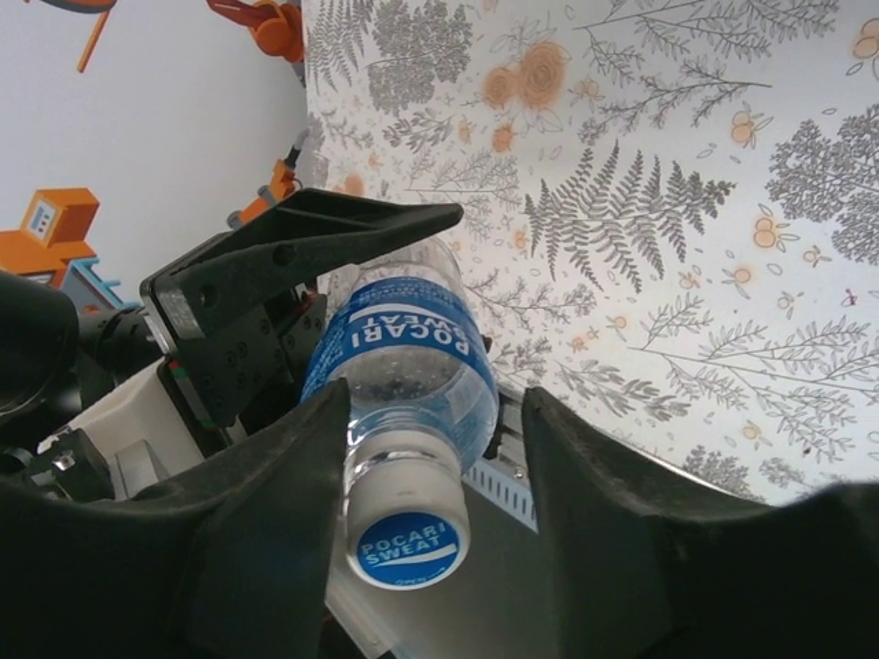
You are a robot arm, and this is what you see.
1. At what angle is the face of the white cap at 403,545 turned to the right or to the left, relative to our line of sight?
right by 2°
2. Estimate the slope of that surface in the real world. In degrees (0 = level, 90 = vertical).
55°
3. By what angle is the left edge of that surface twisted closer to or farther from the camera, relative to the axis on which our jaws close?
closer by 5°
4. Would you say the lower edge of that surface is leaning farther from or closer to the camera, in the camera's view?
farther
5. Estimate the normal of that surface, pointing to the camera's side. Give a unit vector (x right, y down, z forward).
x=0.07, y=0.44, z=-0.89
